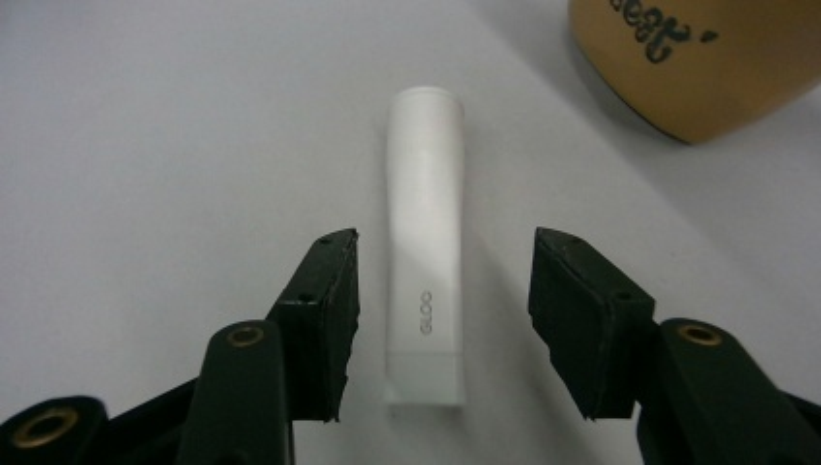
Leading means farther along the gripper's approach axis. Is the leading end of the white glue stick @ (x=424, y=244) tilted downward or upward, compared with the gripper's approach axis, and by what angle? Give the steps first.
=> Ends: upper (x=424, y=88); lower (x=423, y=403)
Axis, lower to upper (right, down, forward): x=0.01, y=-0.95, z=0.30
Fingers: x=-0.01, y=-0.31, z=0.95
Result: 54° upward
